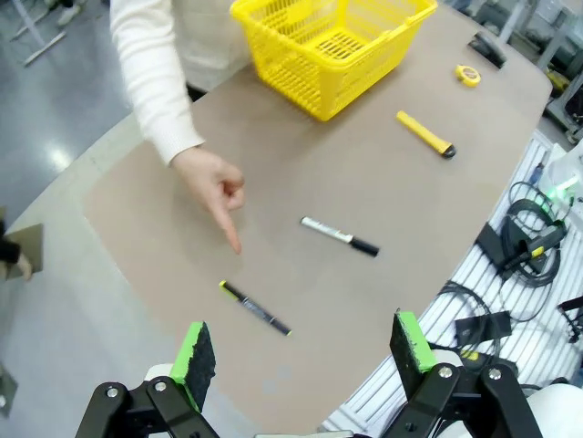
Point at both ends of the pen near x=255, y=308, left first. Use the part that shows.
x=220, y=282 and x=290, y=334
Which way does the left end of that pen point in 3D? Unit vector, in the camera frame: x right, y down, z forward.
(-0.81, -0.55, 0.21)
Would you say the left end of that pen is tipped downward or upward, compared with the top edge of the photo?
Upward
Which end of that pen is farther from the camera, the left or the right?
The left end
